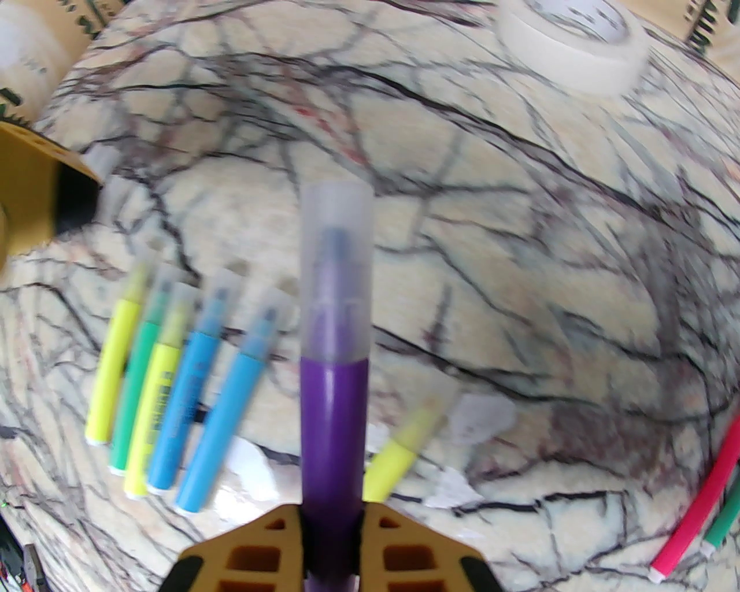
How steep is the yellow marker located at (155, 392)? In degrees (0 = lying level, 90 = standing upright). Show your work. Ends: upper (189, 285); lower (130, 498)
Axis, lower to upper (right, down, forward): x=0.29, y=-0.94, z=0.21
Up: x=-0.17, y=-0.24, z=-0.96
Result: 2 degrees
